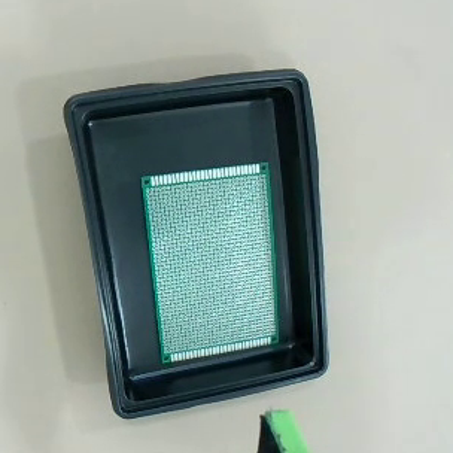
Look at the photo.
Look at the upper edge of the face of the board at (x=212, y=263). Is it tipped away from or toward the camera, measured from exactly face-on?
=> toward the camera
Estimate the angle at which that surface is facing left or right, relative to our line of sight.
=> 16° right
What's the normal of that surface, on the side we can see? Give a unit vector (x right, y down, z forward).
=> (0.30, 0.16, -0.94)
